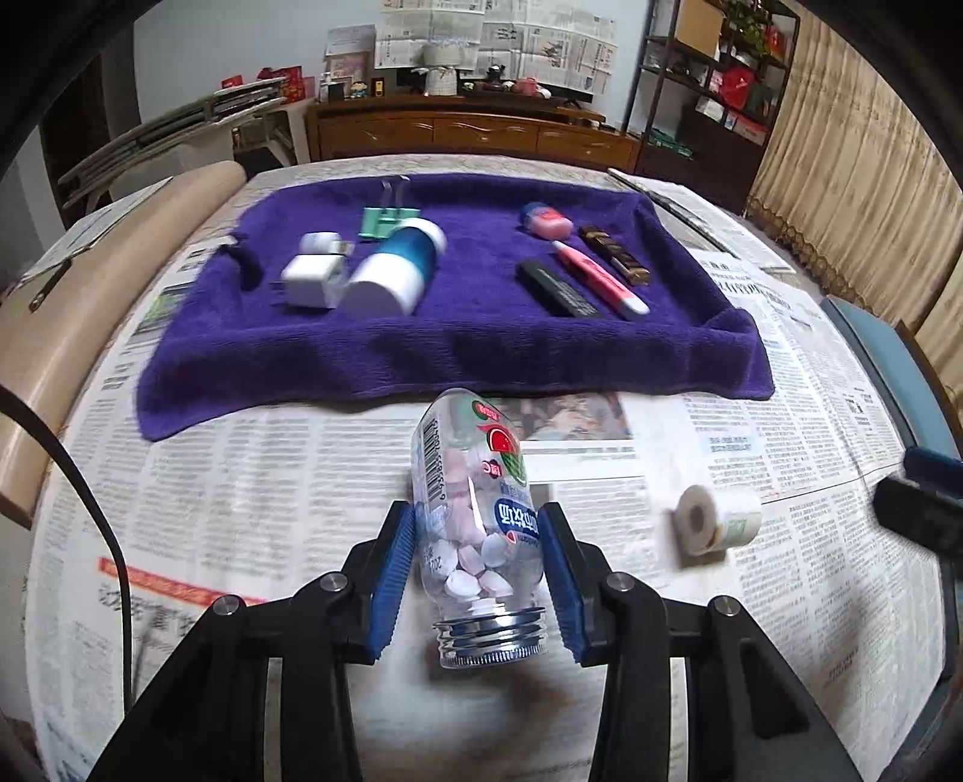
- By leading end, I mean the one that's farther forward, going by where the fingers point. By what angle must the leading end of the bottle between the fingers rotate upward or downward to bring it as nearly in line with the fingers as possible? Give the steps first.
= Ends: upper (456, 388); lower (498, 663)
Axis, lower to upper (right, down, forward): (-0.15, -0.81, 0.57)
Fingers: (-0.03, -0.19, 0.98)
Result: turn it 44 degrees down
